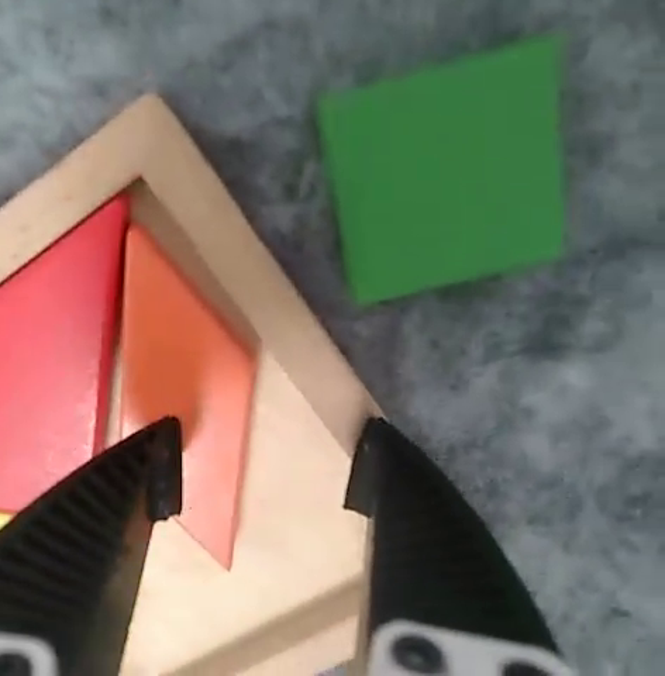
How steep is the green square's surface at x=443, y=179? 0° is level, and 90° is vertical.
4 degrees

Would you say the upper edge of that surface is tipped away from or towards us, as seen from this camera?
towards us

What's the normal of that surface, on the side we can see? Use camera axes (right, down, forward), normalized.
x=0.06, y=0.42, z=-0.91

